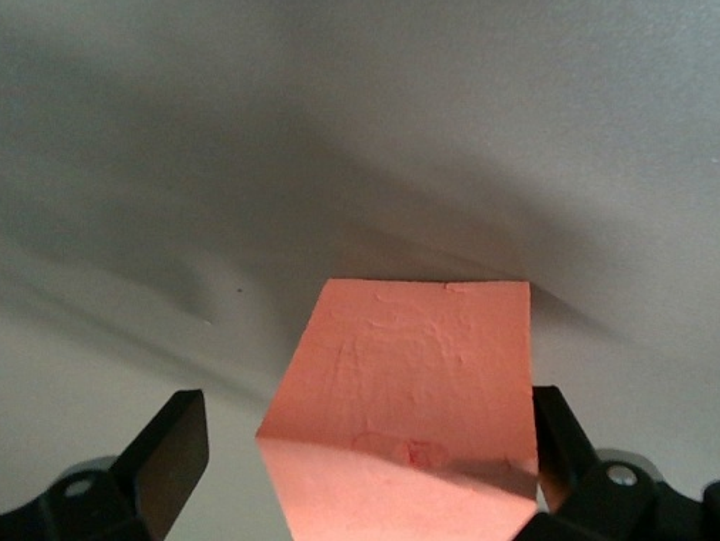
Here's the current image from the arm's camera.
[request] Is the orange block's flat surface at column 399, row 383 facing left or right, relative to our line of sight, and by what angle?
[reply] Left by 7 degrees.
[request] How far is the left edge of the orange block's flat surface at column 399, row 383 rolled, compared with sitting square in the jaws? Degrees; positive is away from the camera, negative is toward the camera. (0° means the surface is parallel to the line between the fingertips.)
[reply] 4
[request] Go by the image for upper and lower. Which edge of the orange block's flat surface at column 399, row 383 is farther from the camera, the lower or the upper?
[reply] The upper edge.
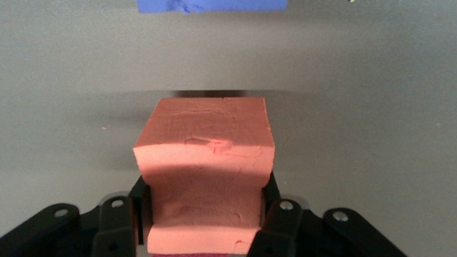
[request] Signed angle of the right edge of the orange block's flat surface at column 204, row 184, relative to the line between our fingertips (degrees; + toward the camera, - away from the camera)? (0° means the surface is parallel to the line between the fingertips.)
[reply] 0
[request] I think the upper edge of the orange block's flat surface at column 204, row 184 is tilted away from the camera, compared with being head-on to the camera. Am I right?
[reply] Nope.
